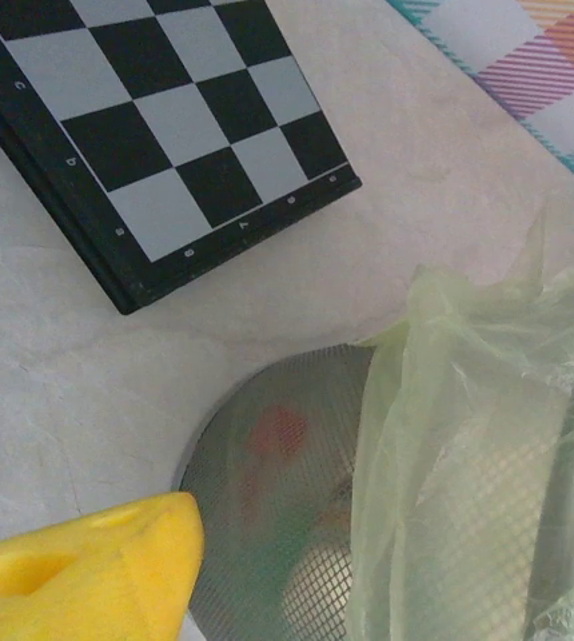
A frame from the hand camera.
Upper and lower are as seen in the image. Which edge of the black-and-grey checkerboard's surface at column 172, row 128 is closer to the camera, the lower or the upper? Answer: lower
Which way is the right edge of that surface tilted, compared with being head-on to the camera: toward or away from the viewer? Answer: away
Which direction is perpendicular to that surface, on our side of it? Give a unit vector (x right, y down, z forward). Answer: [0.47, -0.11, -0.88]
